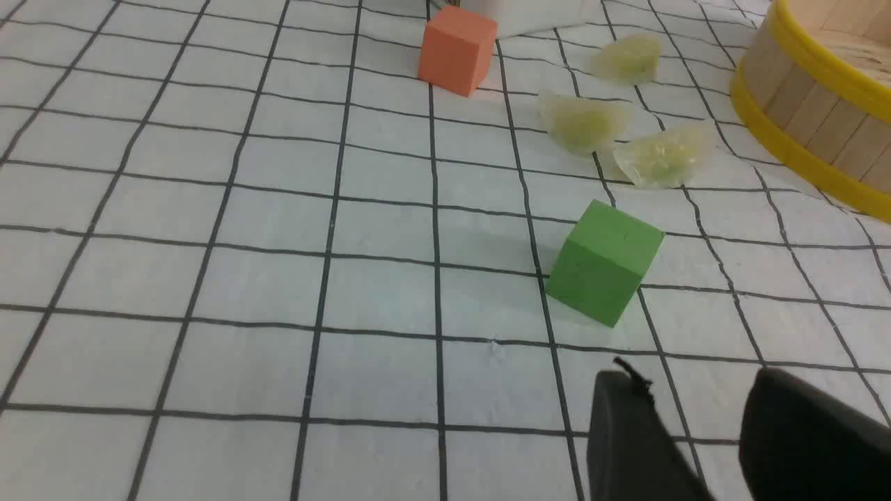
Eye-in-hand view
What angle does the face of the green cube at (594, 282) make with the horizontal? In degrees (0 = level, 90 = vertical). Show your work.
Normal (right, down, forward): (-0.50, 0.52, -0.69)
Up: (0.17, -0.70, -0.70)
Result: 88 deg
